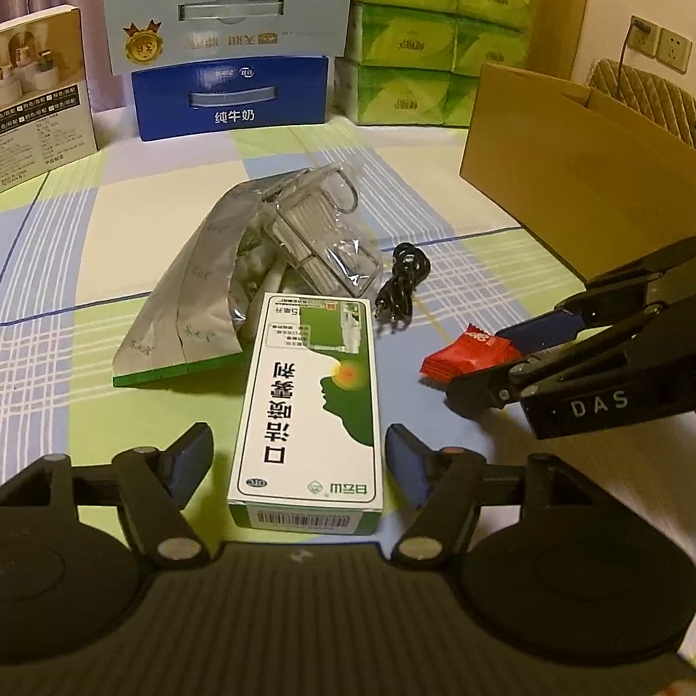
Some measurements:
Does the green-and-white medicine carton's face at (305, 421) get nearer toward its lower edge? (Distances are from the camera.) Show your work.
Normal (right, down, forward): (0.13, -0.67, -0.73)
Result: Yes
